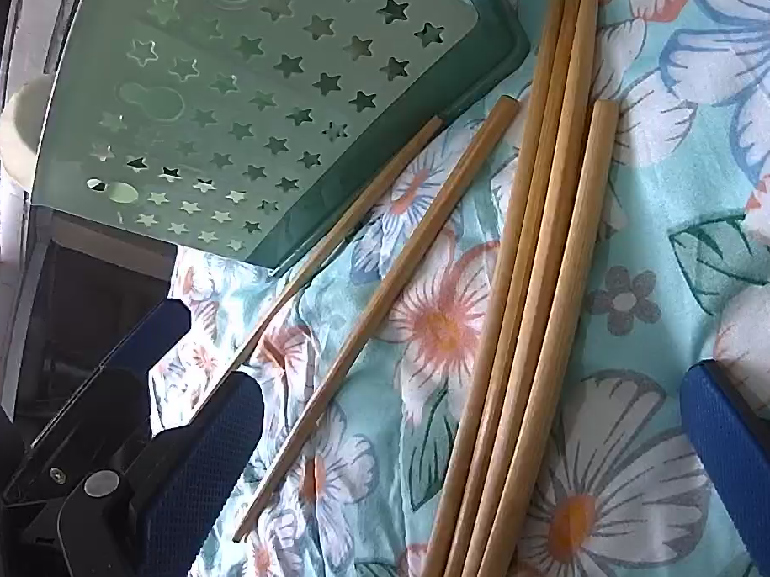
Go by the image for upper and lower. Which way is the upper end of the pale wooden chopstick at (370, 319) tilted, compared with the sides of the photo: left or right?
right
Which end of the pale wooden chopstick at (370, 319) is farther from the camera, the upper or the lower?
the lower end
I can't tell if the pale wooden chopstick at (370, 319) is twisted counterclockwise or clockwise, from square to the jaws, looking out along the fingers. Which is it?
clockwise
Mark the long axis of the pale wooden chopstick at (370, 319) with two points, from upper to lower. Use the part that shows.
(512, 98) and (236, 540)
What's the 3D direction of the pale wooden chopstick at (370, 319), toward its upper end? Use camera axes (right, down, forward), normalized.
(0.50, -0.79, -0.36)
